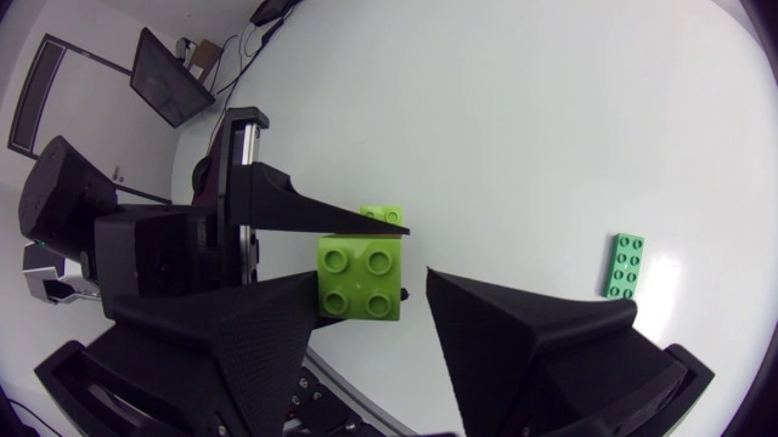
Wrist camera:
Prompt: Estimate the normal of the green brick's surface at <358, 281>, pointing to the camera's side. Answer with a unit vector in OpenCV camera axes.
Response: [-0.01, -0.01, -1.00]

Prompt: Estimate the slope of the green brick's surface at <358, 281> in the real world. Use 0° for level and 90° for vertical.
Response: 32°

